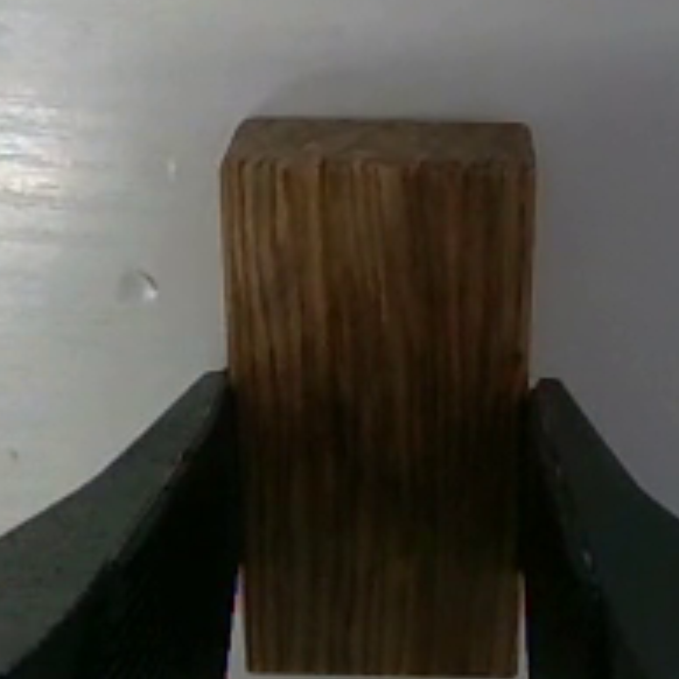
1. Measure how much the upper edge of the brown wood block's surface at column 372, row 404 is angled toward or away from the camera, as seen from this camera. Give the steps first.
Normal (right, down, forward): [-0.05, 0.40, -0.91]
Result: Toward by 26°
